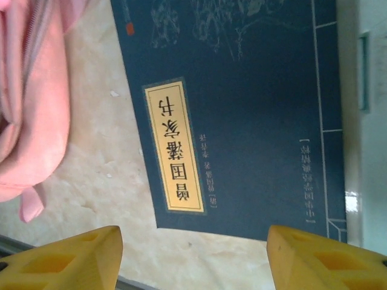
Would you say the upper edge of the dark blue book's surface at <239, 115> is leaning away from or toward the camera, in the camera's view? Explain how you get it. Normal (right, down, forward): (-0.49, 0.24, -0.84)
Result: Toward
